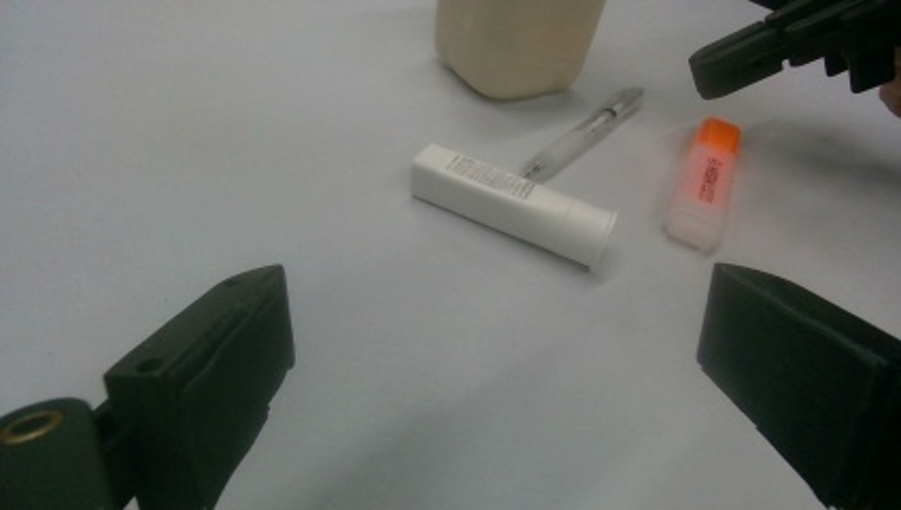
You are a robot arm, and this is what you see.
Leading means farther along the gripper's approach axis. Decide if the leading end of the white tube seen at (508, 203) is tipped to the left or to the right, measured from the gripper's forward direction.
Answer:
left
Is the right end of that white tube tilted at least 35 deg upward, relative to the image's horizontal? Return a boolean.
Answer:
false
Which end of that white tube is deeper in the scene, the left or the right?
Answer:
left
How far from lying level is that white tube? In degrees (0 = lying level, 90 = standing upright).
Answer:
2 deg
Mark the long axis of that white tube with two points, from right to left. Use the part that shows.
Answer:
(606, 243) and (413, 164)
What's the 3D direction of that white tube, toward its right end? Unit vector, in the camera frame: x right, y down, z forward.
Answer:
(0.88, 0.40, -0.26)
